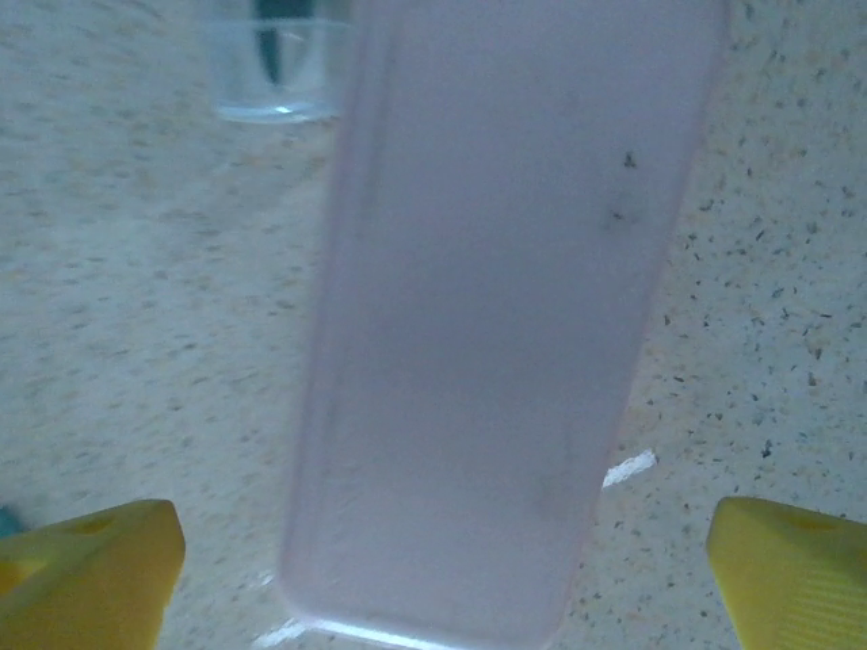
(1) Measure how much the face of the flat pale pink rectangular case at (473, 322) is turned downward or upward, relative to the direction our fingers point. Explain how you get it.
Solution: Normal (right, down, forward): (-0.08, 0.14, -0.99)
Fingers: (0.01, -0.43, 0.90)
Result: Upward by 18 degrees.
